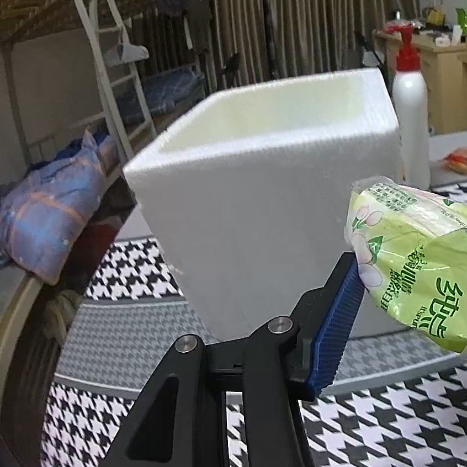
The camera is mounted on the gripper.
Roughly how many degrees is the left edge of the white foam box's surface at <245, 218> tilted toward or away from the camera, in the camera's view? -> Away by 18°
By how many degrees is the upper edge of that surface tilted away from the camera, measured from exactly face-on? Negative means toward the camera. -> -36
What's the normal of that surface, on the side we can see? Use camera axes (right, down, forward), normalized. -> x=-0.28, y=0.60, z=-0.75
